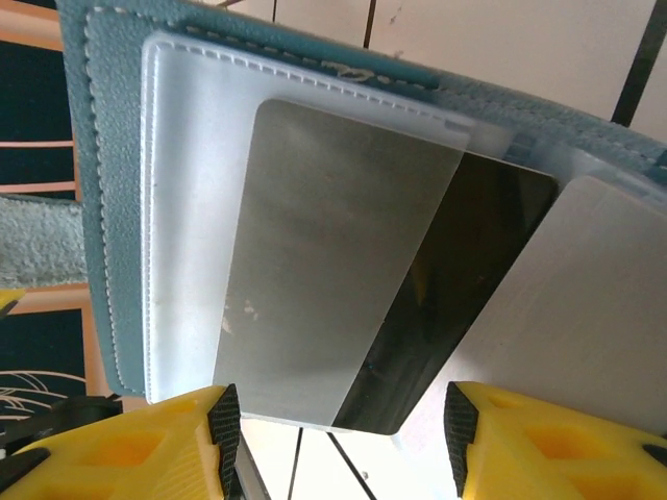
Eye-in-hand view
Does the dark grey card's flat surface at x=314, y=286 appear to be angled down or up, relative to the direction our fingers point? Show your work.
Normal (right, down, forward): [0.08, 0.57, -0.82]
Fingers: [0.00, -0.44, 0.90]
Result: down
